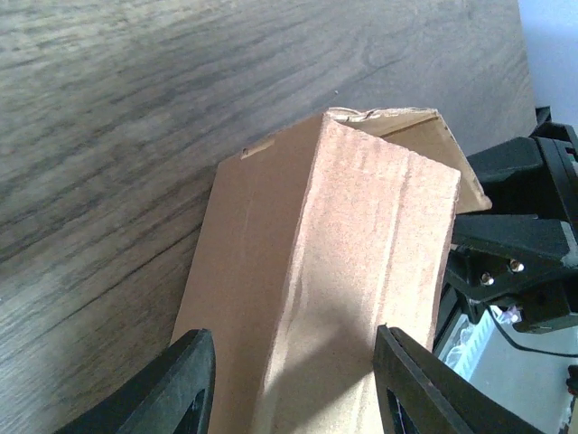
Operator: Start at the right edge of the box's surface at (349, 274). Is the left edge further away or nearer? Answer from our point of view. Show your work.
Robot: Normal (right, down, forward): [0.32, -0.09, -0.94]
Result: nearer
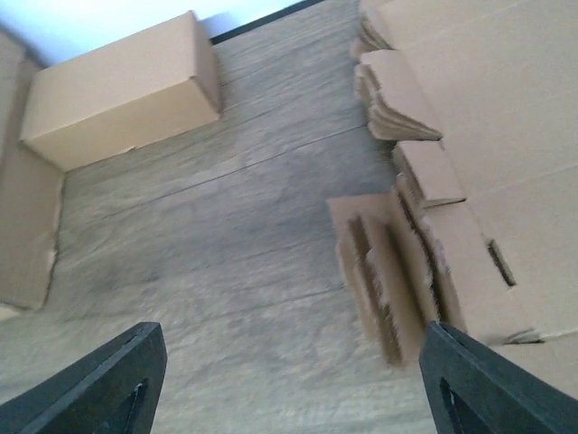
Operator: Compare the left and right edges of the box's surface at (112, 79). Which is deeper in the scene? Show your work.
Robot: Normal (right, down, forward): [-0.26, -0.38, -0.89]
Result: the left edge
